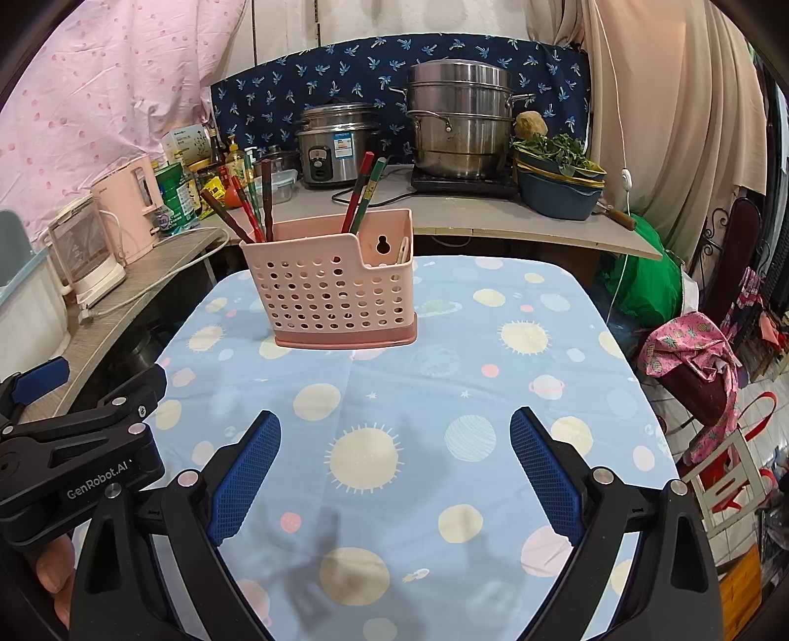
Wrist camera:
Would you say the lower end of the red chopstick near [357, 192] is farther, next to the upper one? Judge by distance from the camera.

Yes.

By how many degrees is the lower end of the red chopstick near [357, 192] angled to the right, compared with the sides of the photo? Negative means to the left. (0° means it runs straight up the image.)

-19

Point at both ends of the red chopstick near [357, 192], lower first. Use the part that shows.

[344, 233] and [372, 151]

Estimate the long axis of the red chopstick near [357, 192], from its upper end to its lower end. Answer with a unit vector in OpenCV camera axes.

x=-0.35, y=0.66, z=0.67

